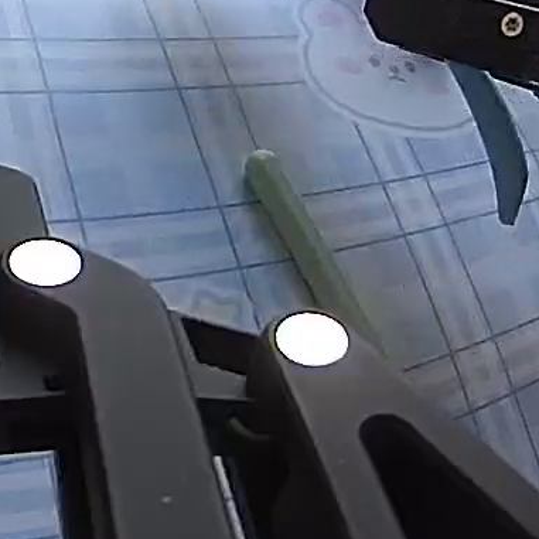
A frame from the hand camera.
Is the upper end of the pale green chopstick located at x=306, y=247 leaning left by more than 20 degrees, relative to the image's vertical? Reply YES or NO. YES
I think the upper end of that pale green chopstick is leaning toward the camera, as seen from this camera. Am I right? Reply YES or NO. NO
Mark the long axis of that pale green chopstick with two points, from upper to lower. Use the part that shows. x=247, y=155 and x=363, y=338
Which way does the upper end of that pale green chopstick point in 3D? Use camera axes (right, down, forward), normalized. [-0.53, -0.83, 0.18]
